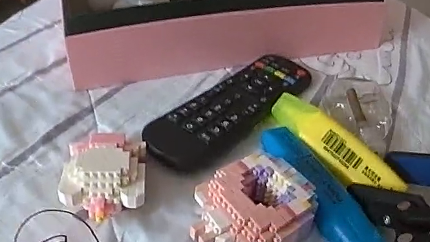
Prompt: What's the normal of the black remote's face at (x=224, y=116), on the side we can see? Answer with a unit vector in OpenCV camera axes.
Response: x=0.09, y=-0.79, z=-0.61

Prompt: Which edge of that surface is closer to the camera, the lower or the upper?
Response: lower

